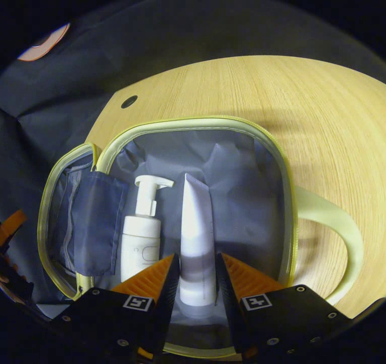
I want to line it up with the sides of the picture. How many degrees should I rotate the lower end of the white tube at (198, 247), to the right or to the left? Turn it right by 1 degree.
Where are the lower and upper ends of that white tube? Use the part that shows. (196, 318) and (198, 174)
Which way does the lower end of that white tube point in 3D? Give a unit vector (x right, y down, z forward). (-0.02, 0.91, -0.41)
